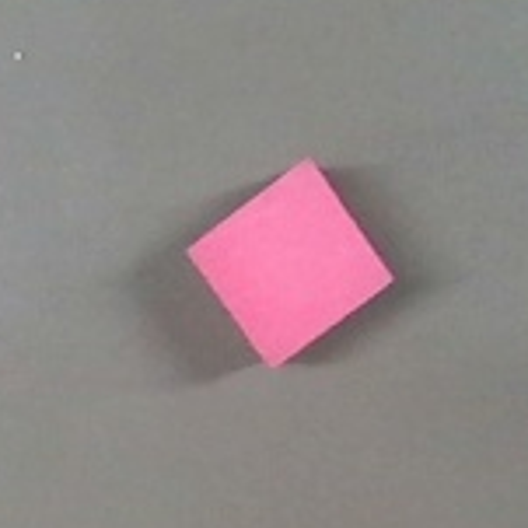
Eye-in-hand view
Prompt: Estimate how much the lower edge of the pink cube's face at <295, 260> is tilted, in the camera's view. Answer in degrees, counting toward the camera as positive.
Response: -2

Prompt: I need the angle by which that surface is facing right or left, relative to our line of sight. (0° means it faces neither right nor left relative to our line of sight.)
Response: left by 1°

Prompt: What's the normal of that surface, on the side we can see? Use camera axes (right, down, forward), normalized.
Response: (-0.03, 0.03, -1.00)

